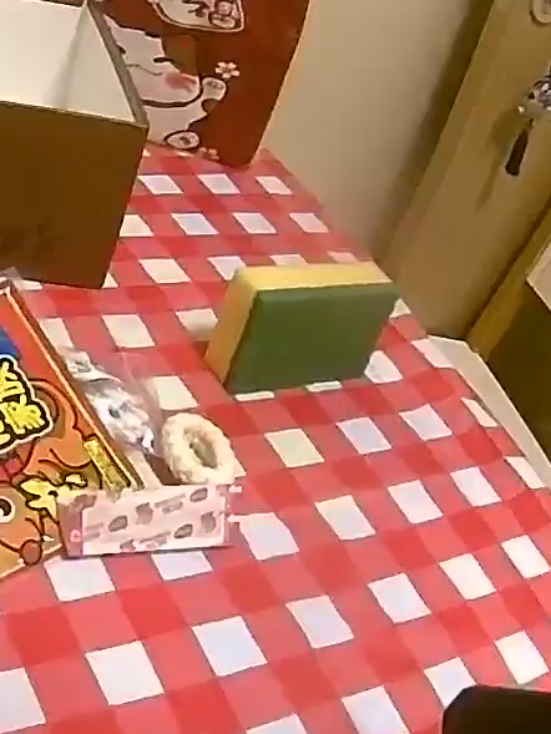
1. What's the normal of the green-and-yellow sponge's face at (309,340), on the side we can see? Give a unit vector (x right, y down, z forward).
[0.54, 0.60, -0.59]
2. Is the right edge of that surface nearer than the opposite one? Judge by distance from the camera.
no
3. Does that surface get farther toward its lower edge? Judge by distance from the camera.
yes
